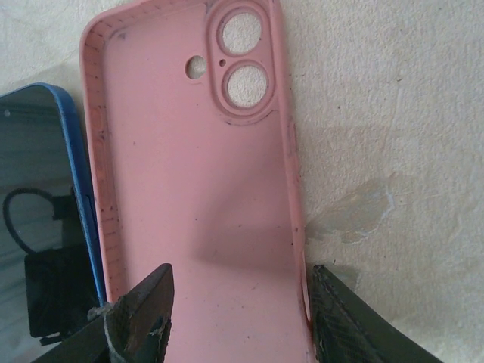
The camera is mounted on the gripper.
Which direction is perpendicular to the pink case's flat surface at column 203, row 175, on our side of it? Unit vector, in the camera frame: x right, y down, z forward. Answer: [-0.29, 0.07, -0.95]
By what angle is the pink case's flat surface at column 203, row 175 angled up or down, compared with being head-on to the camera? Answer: 3° down
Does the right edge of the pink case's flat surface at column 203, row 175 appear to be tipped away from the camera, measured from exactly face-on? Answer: no
